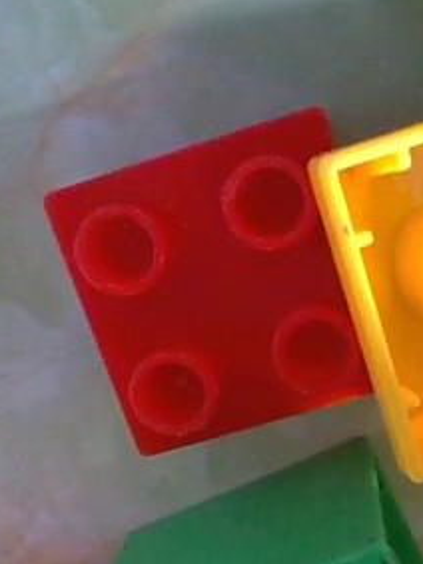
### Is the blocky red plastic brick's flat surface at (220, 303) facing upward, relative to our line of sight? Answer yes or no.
No

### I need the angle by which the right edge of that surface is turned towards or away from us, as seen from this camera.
8 degrees towards

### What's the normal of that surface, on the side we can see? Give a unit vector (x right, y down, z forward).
[-0.14, 0.22, -0.97]

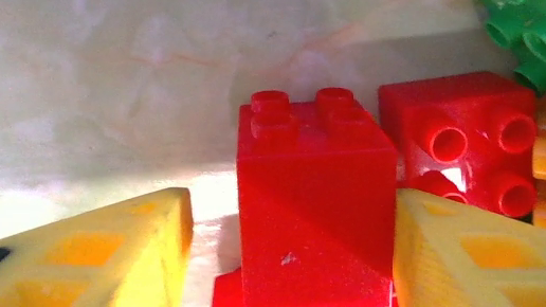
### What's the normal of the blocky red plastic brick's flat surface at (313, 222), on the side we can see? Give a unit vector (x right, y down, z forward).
[0.05, 0.44, -0.90]

